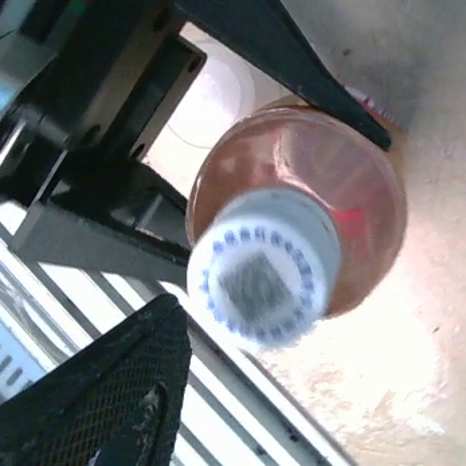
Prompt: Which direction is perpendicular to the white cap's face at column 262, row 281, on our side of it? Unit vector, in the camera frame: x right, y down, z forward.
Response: [-0.25, 0.28, -0.93]

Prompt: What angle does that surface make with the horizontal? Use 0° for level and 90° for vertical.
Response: 10°

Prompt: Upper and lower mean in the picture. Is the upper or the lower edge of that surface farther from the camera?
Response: Lower

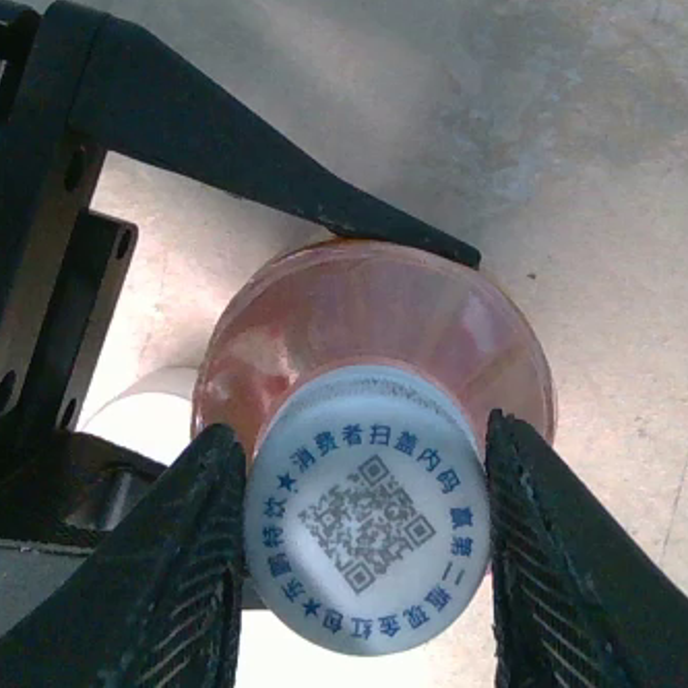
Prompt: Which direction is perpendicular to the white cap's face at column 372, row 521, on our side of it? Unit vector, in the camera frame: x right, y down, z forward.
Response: [-0.06, 0.11, -0.99]

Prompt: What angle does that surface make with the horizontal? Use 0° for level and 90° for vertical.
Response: 2°

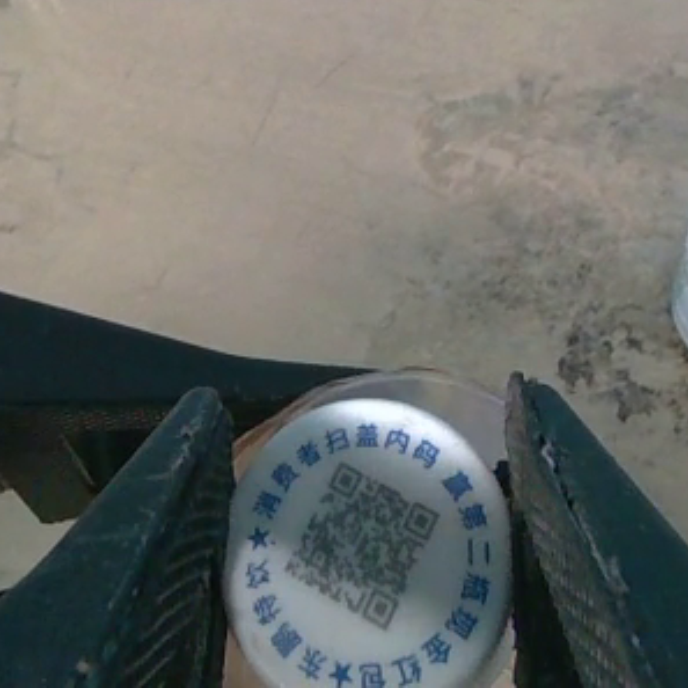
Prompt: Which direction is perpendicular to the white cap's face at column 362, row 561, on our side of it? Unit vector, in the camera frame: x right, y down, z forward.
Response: [-0.08, -0.33, -0.94]

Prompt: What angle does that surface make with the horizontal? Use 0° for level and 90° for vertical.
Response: 13°

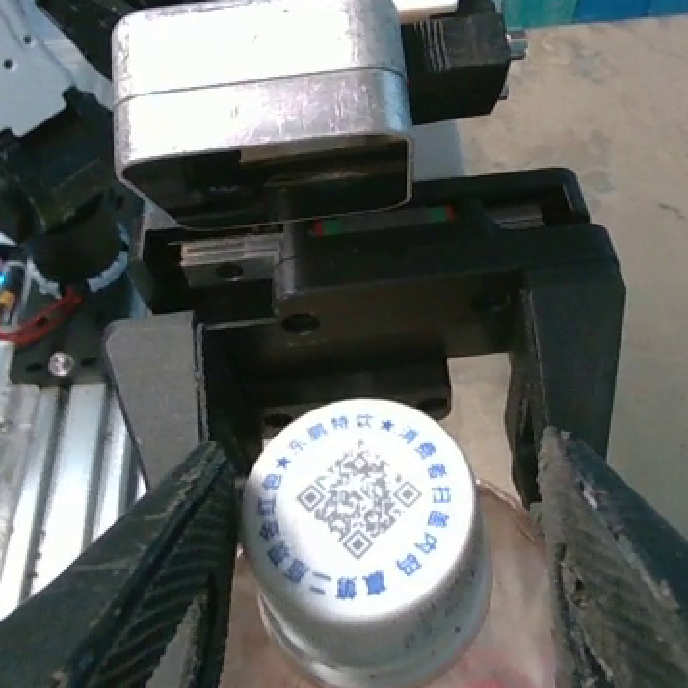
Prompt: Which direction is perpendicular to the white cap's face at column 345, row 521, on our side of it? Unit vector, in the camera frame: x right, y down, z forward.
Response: [-0.13, -0.51, -0.85]

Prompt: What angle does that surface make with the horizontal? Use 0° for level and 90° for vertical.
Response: 5°

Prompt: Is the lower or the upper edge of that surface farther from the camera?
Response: Upper

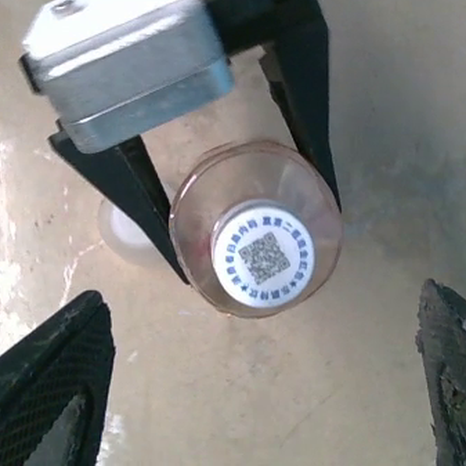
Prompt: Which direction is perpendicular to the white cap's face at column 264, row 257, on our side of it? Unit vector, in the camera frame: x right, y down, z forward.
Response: [0.00, 0.16, -0.99]

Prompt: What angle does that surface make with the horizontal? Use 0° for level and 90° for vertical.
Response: 20°

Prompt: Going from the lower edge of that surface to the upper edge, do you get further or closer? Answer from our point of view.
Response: Closer

